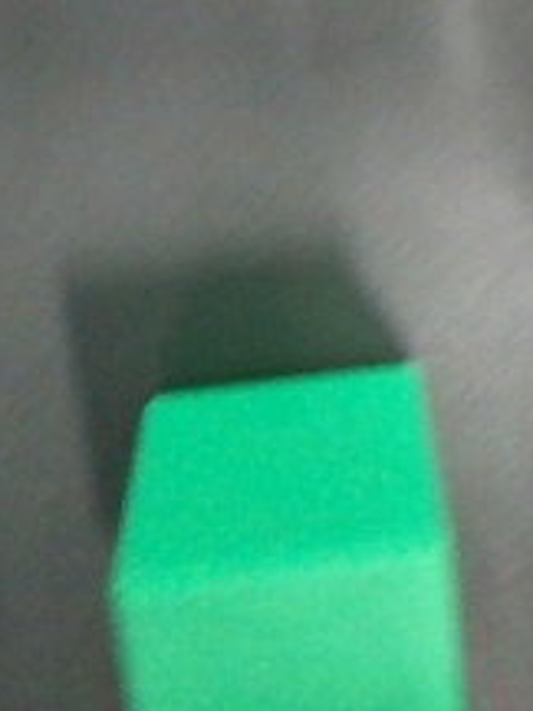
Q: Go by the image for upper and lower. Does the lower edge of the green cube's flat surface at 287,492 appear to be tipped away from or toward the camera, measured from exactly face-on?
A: toward
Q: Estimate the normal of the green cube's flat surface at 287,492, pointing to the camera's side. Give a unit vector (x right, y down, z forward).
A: (-0.09, -0.84, -0.53)
